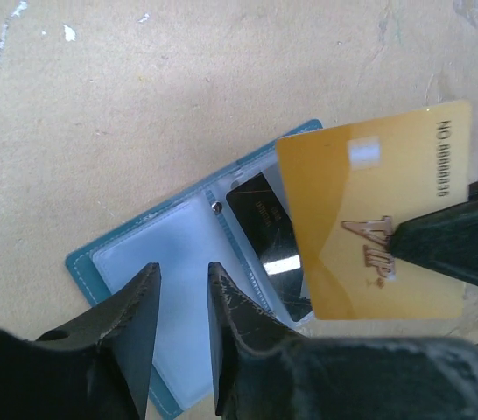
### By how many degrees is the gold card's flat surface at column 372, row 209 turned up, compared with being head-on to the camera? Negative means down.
-27

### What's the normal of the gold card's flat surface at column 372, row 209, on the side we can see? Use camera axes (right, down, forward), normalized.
x=-0.19, y=0.45, z=-0.87

